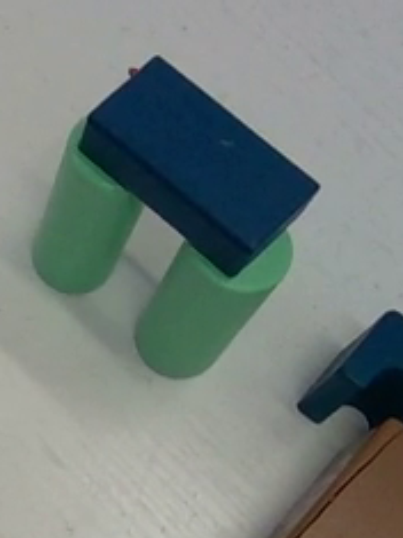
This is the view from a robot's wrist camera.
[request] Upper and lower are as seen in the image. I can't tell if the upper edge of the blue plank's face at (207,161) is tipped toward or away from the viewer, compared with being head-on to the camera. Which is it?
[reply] away from the viewer
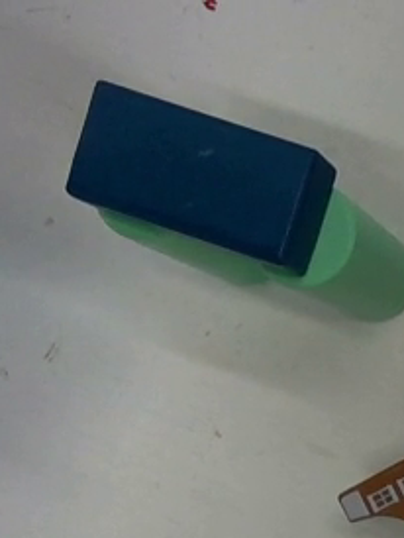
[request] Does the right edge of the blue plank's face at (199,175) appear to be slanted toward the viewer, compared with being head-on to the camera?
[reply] yes
